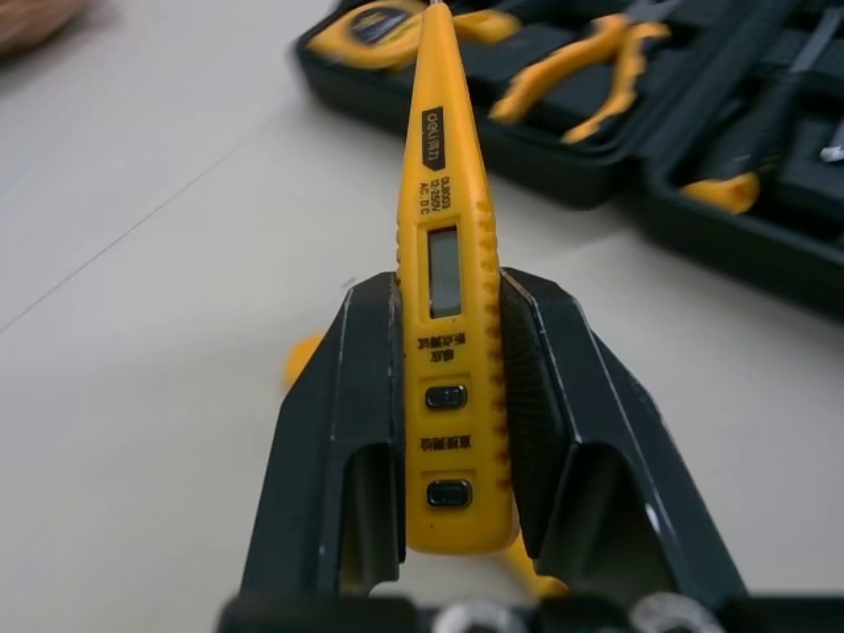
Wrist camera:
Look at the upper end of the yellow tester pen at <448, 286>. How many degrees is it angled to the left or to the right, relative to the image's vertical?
to the left by 2 degrees
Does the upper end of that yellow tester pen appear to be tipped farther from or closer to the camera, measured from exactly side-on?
farther from the camera
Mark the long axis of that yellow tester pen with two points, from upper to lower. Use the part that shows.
<437, 4> and <456, 553>
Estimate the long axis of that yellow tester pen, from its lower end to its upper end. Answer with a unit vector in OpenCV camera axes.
(-0.01, -0.90, 0.43)
